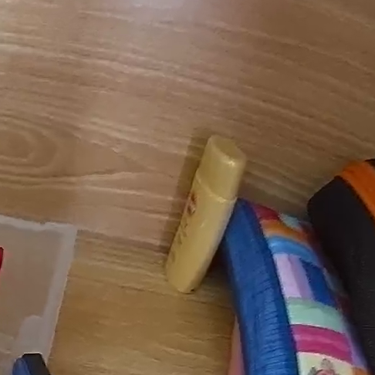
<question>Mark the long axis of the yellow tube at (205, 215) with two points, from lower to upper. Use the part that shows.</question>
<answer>(178, 291) and (227, 138)</answer>
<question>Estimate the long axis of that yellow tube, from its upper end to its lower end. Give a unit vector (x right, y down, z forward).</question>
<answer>x=-0.27, y=0.88, z=0.40</answer>
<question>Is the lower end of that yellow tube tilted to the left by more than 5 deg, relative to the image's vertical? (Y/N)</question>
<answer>Y</answer>
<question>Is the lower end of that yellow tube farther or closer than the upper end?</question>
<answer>Farther.</answer>
